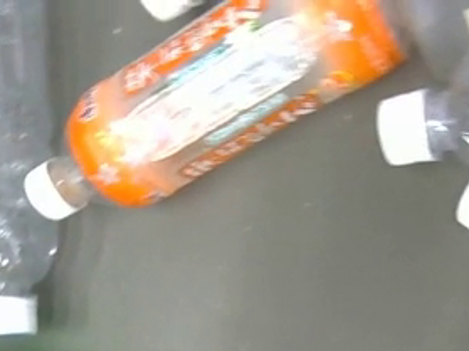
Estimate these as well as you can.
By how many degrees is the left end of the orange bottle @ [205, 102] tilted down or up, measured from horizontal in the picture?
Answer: down by 26 degrees
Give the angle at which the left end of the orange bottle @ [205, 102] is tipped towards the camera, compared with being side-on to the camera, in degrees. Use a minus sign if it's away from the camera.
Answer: -21
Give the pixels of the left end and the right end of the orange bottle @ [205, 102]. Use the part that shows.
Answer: [24, 192] and [389, 13]
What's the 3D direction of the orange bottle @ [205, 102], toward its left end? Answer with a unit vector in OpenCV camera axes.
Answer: x=-0.86, y=0.38, z=0.33
